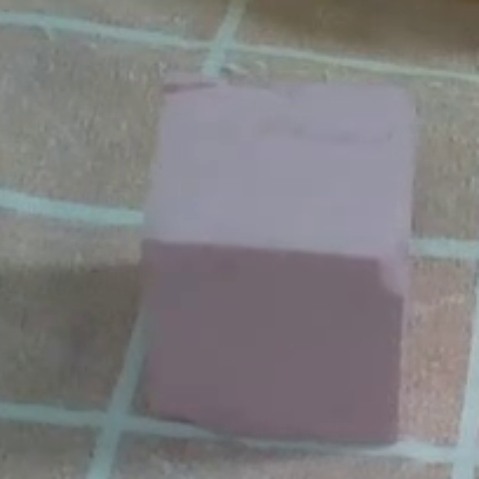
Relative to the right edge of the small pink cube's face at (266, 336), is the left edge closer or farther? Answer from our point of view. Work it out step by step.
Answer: Normal (right, down, forward): (-0.16, 0.68, -0.72)
Result: farther
